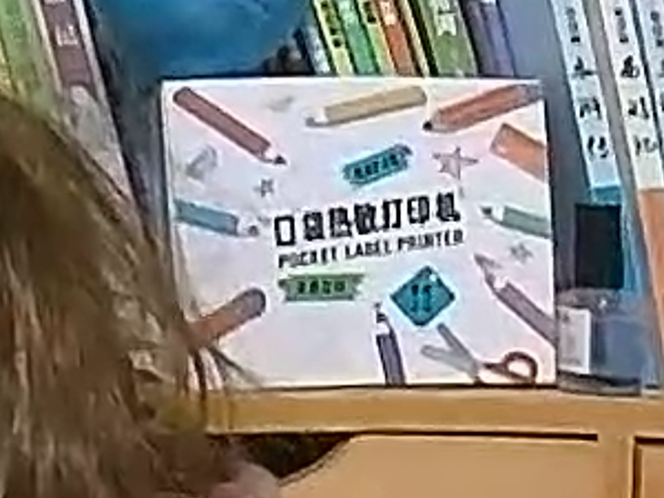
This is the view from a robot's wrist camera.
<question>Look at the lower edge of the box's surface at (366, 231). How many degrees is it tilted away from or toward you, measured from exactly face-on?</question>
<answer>1 deg toward me</answer>
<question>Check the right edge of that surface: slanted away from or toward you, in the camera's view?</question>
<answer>Away from me</answer>
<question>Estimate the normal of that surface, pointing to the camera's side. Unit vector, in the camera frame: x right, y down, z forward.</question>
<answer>(0.20, -0.01, -0.98)</answer>
